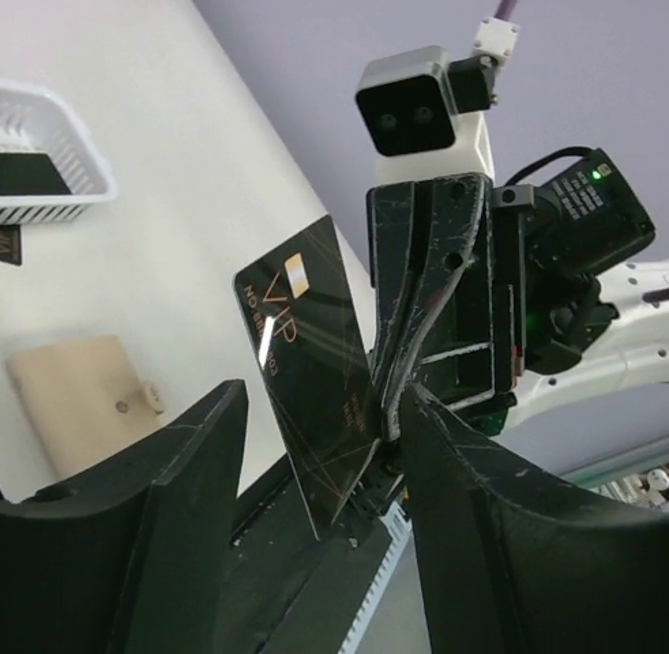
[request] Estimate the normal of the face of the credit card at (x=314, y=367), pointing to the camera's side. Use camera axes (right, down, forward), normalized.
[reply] (0.84, -0.01, -0.54)
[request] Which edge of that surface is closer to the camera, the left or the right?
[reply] Left.
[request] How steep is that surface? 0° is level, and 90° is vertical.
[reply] 28°.
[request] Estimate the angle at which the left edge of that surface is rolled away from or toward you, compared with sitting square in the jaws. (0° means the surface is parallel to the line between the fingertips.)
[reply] 57° toward.
